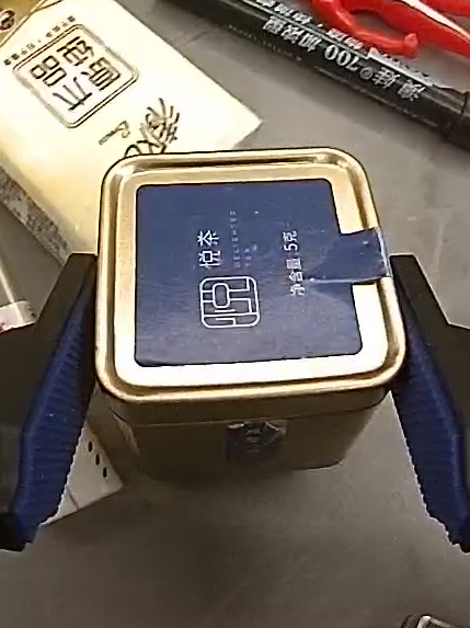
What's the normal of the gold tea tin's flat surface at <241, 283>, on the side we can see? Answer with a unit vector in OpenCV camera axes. (0.05, -0.38, -0.93)
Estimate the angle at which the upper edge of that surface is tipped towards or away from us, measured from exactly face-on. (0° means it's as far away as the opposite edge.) 25° away
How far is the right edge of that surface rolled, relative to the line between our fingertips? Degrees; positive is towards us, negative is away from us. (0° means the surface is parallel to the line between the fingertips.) -3
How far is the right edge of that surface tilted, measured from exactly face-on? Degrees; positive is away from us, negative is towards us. 4
